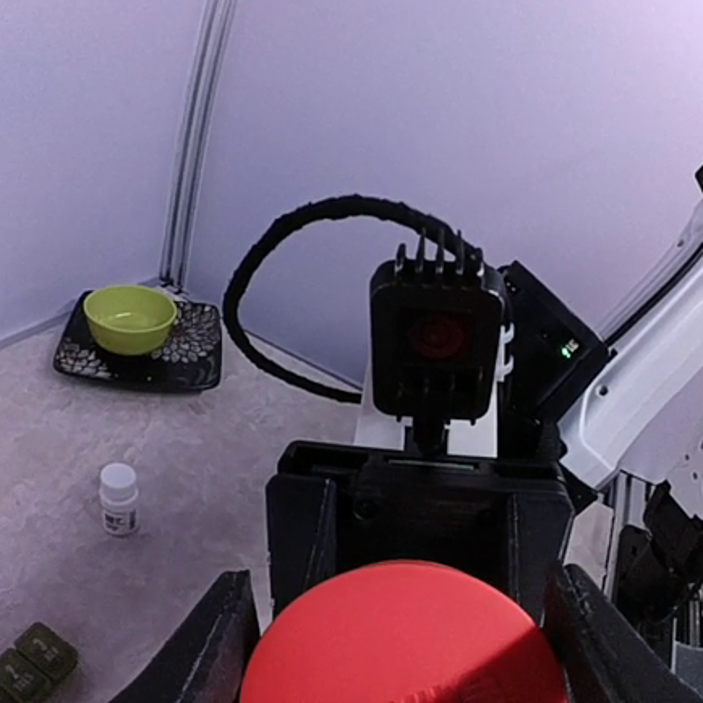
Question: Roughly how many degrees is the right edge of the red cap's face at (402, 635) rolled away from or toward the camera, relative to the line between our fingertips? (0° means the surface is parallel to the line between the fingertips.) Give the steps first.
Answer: Normal (right, down, forward): [-0.07, -0.48, -0.87]
Line between the fingertips: [1.00, -0.02, -0.08]
Result: 0 degrees

